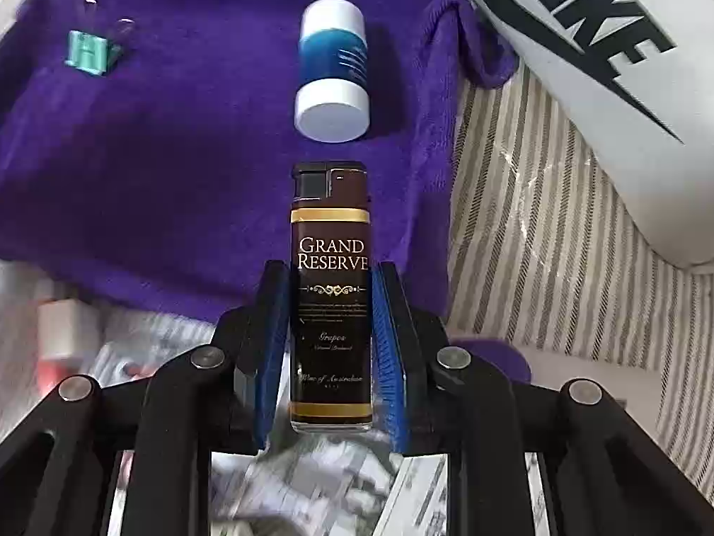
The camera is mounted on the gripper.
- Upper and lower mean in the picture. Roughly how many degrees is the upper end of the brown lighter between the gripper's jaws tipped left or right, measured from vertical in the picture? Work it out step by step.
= Ends: upper 332,161; lower 330,431
Result: 0 deg
